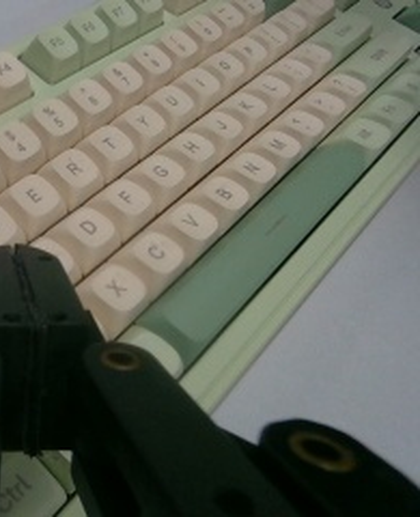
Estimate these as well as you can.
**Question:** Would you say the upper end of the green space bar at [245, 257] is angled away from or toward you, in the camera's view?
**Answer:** Away from me

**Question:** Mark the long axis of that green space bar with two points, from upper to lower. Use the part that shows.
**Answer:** [357, 143] and [153, 351]

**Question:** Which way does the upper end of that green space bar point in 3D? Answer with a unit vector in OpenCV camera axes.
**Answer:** x=0.49, y=-0.53, z=0.70

